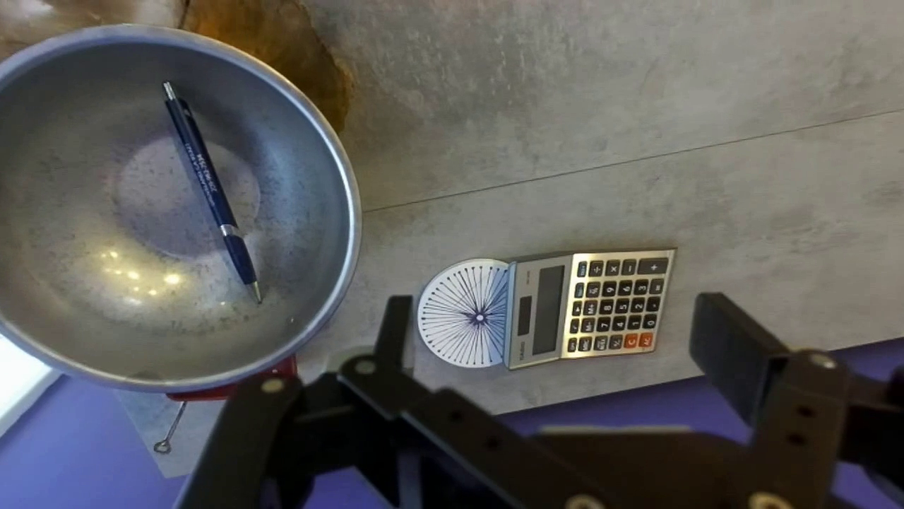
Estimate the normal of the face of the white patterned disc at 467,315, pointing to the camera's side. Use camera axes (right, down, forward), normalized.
(0.05, 0.41, -0.91)

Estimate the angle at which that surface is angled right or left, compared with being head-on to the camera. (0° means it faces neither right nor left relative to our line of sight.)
5° right

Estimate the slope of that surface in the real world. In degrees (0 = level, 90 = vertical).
2°

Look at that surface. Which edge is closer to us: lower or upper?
upper

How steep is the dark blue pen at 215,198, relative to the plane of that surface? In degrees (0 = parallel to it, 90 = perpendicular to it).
4°

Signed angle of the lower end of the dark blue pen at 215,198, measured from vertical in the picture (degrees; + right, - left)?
23

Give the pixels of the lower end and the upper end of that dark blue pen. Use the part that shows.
259,303 and 167,81

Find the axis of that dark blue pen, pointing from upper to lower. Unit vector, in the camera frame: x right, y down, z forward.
(0.24, 0.91, 0.34)

